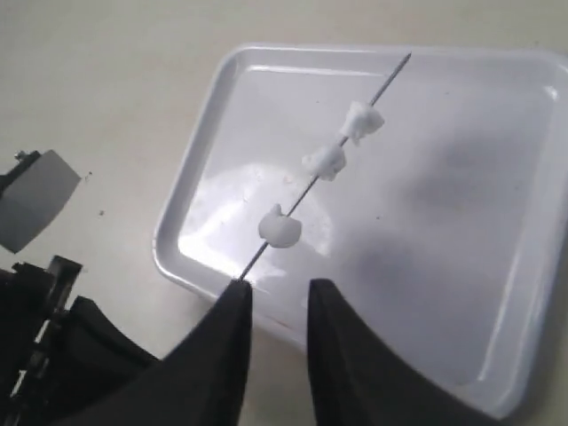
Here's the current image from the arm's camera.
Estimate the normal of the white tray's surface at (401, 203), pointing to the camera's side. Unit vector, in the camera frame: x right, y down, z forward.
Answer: (-0.51, -0.25, -0.82)
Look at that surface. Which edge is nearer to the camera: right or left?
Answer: right
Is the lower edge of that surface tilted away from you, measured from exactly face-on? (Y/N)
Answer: N
